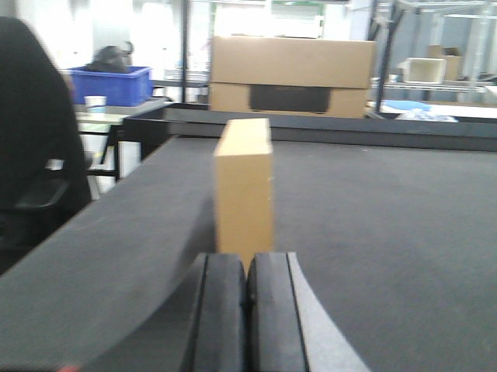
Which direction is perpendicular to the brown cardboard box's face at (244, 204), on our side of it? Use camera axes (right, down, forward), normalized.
(0.09, 0.38, -0.92)
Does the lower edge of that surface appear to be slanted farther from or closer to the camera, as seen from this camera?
farther
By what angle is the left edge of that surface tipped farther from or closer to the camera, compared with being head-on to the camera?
closer by 5 degrees
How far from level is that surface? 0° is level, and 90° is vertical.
87 degrees
